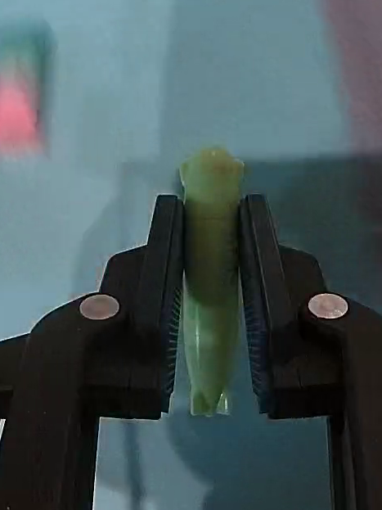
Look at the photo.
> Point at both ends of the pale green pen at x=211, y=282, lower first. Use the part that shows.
x=210, y=416 and x=211, y=147
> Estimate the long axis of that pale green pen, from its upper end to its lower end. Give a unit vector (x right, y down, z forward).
[-0.01, 0.99, 0.11]
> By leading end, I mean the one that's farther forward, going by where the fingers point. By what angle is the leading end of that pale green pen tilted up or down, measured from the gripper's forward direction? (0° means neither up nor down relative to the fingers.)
62° up
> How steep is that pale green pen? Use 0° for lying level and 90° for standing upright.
10°
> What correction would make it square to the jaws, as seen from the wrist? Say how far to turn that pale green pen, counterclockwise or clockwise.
0°
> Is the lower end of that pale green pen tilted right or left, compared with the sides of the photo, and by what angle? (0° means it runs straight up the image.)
0°
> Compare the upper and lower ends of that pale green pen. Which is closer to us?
Upper
